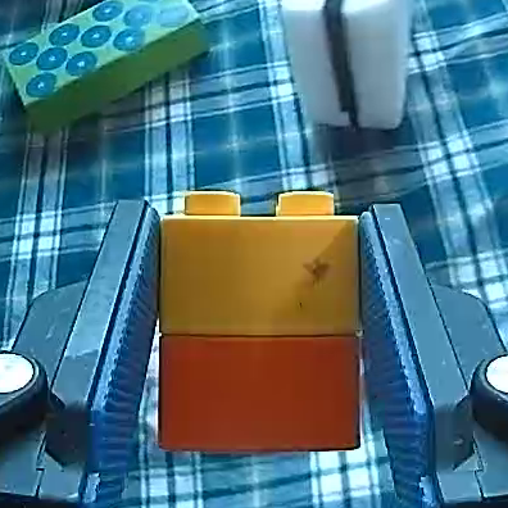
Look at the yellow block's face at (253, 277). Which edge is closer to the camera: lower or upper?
upper
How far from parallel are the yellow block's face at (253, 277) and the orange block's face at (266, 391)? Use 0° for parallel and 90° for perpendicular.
1 degree
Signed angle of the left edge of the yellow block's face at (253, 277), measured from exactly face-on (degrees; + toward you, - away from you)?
2
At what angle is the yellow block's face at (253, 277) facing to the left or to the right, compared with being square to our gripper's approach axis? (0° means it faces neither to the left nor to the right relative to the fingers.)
right by 2 degrees
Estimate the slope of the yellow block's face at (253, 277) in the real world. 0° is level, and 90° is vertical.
39 degrees
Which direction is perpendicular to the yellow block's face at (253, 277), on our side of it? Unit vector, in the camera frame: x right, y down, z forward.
x=0.04, y=0.14, z=-0.99
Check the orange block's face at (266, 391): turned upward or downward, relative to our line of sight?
down
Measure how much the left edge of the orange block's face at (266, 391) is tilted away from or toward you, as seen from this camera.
toward by 2 degrees
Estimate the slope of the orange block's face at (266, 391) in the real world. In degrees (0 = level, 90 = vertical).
39 degrees
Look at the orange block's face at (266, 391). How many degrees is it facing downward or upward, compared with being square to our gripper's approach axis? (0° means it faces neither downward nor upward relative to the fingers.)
up by 24 degrees
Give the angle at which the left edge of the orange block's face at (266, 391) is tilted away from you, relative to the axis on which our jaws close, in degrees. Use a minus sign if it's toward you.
-1
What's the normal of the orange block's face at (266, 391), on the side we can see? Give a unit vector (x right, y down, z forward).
x=0.03, y=0.14, z=-0.99
